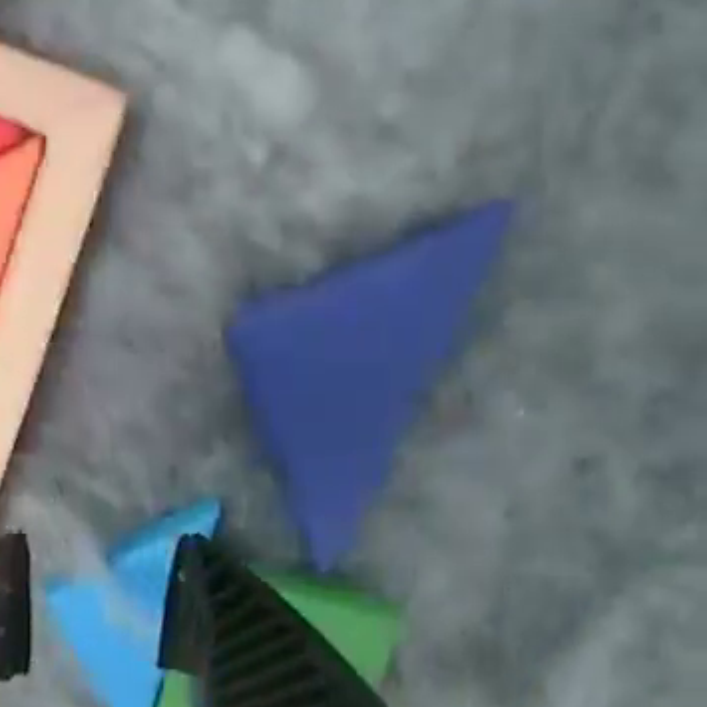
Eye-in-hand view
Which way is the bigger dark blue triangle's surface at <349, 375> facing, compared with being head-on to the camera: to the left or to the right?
to the right
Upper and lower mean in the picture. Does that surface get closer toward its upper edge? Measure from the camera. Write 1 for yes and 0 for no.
1
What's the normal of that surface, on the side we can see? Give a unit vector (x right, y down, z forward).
[0.32, 0.22, -0.92]
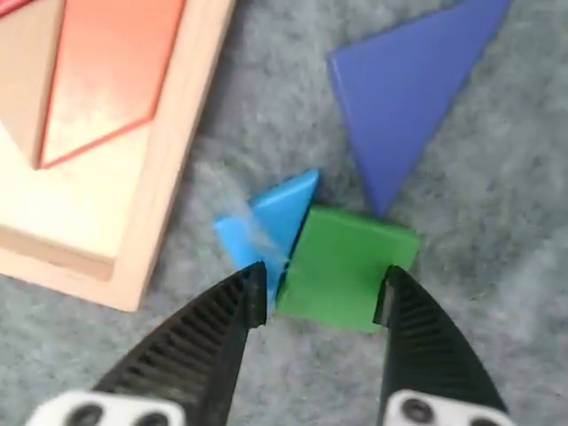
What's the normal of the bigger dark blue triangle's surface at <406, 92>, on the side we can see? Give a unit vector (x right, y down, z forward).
[0.03, 0.41, -0.91]
